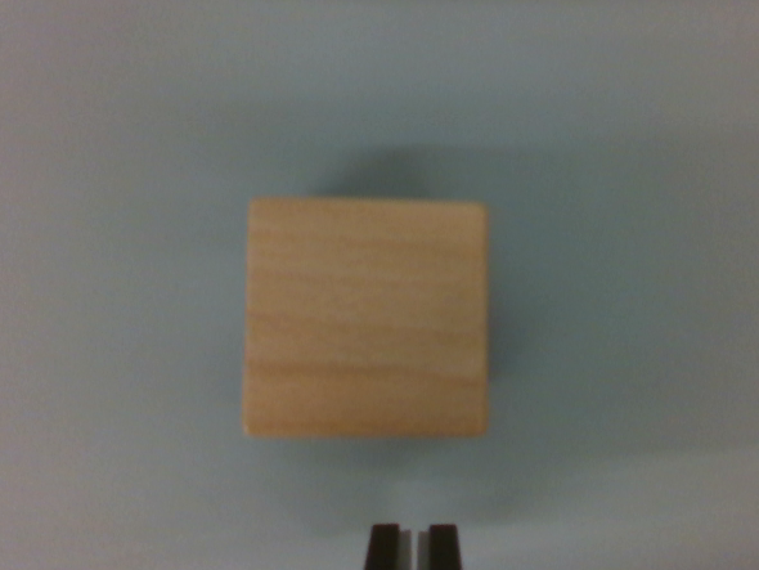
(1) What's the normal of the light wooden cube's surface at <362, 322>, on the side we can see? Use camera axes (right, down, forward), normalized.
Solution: (0.06, 0.00, -1.00)
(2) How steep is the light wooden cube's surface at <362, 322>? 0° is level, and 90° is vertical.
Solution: 2°
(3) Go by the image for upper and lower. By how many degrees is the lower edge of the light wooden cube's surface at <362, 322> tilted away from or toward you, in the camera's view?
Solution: away from me by 3°
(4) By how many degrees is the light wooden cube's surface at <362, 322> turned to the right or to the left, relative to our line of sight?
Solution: to the right by 2°
